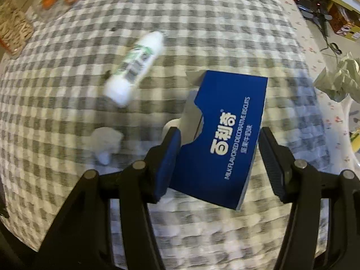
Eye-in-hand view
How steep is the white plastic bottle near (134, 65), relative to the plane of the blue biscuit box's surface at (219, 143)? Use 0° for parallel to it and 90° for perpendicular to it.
0 degrees.

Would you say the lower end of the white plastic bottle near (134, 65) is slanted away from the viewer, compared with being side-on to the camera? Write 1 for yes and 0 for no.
0

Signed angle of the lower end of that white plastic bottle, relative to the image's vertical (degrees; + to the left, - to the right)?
35

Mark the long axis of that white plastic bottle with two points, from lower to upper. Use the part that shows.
(111, 101) and (159, 31)

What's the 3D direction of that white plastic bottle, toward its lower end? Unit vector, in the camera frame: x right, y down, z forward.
(-0.41, 0.90, -0.15)

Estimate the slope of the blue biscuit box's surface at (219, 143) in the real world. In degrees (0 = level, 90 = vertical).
24 degrees.

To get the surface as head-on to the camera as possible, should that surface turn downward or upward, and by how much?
Turn it down by 15 degrees.

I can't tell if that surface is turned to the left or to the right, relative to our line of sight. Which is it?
Left.

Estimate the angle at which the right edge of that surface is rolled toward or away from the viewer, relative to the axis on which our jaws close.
Toward by 11 degrees.

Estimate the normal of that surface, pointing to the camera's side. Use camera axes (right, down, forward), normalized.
(-0.36, -0.31, -0.88)

